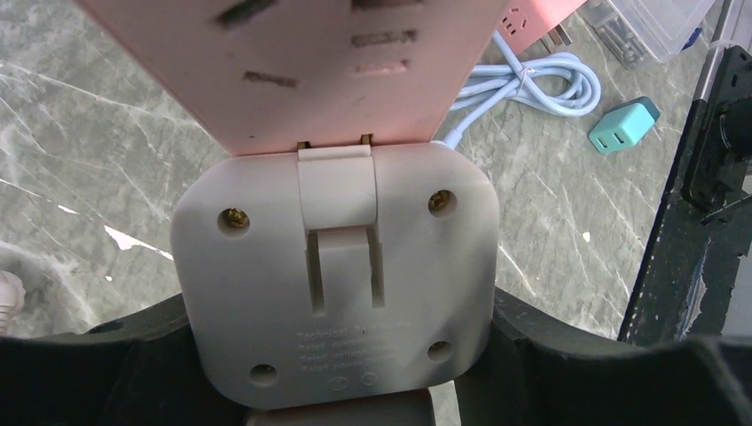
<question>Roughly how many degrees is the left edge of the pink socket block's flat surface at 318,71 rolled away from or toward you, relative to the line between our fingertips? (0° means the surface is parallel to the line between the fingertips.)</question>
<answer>8° toward me.</answer>
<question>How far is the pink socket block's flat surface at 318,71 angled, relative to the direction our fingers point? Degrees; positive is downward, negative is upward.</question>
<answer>21</answer>
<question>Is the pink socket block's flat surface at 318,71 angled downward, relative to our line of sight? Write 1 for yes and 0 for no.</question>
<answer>1</answer>
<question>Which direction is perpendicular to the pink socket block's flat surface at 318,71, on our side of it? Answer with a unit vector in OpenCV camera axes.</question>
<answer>(0.14, 0.94, -0.32)</answer>
